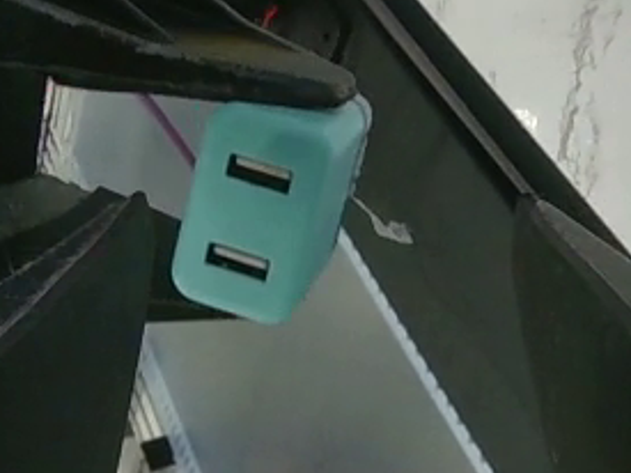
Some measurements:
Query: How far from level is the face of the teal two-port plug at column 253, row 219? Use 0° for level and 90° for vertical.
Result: 45°.
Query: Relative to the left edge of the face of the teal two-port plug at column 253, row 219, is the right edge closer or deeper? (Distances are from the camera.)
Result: Closer.
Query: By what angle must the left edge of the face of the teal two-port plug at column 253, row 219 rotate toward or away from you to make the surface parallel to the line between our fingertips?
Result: Turn it 11° toward me.
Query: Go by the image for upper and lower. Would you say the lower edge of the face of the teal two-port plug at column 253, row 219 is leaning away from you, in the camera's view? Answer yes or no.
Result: Yes.
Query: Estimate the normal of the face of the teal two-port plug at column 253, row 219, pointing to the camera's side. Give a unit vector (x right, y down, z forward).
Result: x=-0.22, y=0.27, z=-0.94
